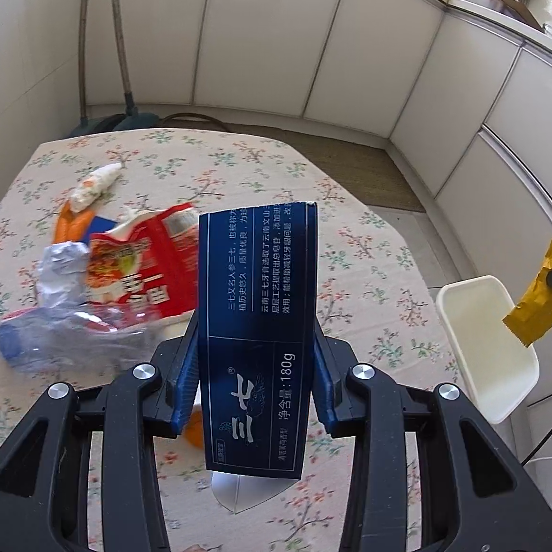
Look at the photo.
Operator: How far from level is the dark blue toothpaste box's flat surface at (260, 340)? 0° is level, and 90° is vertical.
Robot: 41 deg
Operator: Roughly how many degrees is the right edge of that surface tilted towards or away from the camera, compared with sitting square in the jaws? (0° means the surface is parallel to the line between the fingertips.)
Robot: towards by 13 deg
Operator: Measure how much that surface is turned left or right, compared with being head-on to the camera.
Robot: left by 11 deg
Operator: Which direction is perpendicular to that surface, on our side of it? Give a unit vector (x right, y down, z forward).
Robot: [-0.14, 0.02, -0.99]
